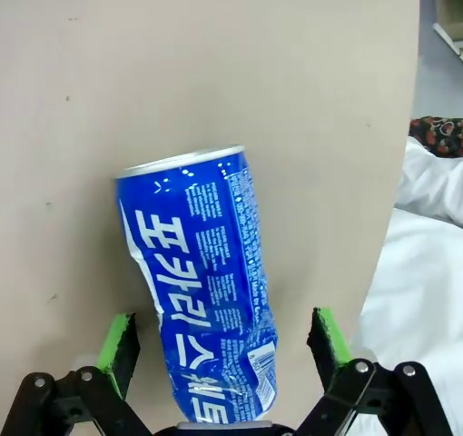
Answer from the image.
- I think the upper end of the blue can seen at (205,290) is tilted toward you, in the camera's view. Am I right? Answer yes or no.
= Yes
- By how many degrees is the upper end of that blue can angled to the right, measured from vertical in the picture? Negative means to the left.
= -13
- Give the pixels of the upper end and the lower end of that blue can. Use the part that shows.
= (175,156) and (239,423)
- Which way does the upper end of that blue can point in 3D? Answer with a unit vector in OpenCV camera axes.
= [-0.17, -0.94, -0.30]
